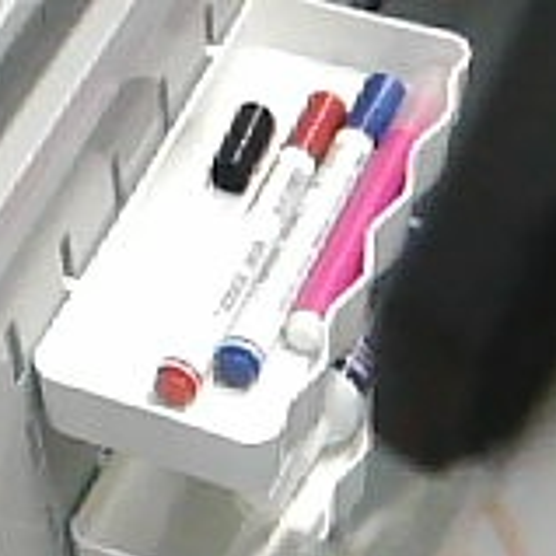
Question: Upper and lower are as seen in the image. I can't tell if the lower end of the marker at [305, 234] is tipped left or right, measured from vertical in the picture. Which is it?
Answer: left

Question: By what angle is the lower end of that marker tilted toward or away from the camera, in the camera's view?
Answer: 43° toward

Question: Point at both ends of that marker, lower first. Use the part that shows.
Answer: [223, 383] and [393, 76]

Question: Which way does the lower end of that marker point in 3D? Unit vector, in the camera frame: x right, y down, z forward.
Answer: [-0.37, 0.65, -0.66]

